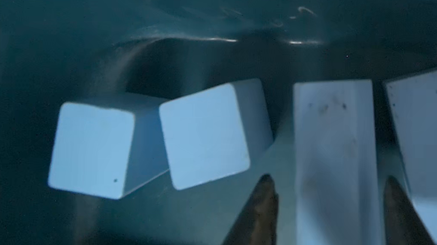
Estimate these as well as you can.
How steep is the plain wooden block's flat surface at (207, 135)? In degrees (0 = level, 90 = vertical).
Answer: 1°
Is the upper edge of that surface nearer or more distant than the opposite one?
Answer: nearer
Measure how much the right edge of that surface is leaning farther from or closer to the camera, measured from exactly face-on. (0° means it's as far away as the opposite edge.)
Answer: 27° closer
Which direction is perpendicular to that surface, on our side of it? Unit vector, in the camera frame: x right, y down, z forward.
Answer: x=-0.42, y=0.16, z=-0.89
